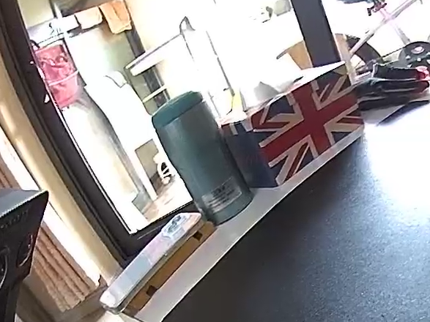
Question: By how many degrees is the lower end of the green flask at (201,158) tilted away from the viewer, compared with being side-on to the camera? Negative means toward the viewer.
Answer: 10

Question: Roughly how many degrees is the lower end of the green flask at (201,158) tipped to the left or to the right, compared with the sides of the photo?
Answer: 26° to the right.

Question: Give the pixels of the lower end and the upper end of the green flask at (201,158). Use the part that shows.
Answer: (233,218) and (173,97)

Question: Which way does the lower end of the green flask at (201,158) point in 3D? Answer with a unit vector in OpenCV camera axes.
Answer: [0.48, 0.86, 0.20]

